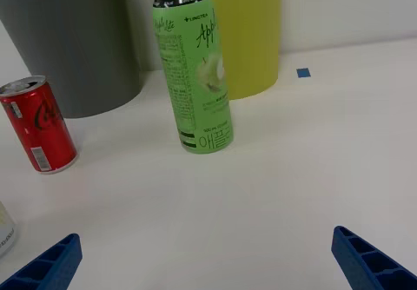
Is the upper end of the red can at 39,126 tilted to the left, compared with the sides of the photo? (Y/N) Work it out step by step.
Ends: upper 20,79; lower 58,171
Result: Y

